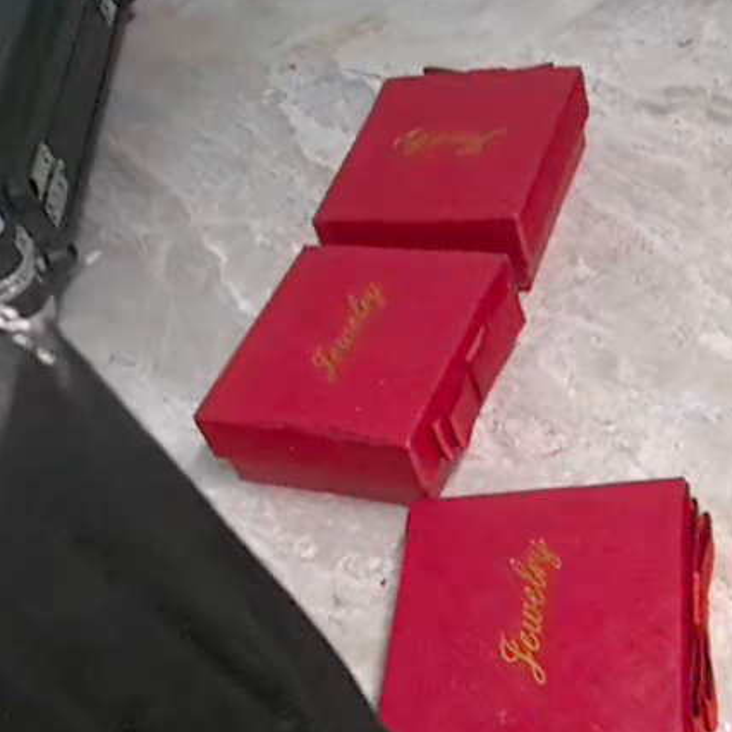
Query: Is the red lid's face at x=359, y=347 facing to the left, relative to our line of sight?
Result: yes
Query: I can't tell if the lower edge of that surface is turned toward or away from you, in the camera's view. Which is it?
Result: toward me
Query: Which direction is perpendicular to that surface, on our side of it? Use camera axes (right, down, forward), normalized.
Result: (-0.31, -0.69, -0.65)
